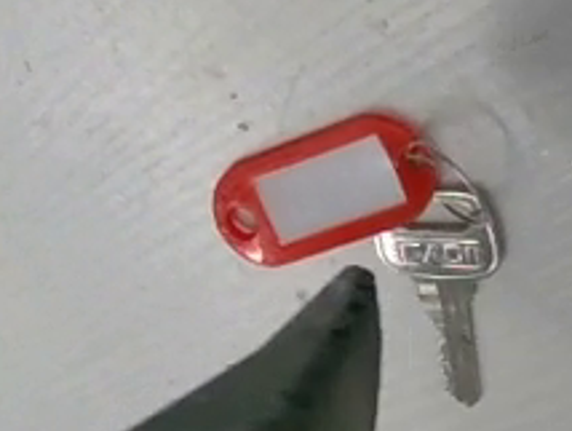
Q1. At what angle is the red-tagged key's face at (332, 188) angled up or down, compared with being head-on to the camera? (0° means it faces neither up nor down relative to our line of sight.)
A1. down by 28°

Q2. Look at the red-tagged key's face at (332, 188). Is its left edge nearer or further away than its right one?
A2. further away

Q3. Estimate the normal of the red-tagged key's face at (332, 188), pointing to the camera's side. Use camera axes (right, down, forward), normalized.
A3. [-0.40, 0.46, -0.79]

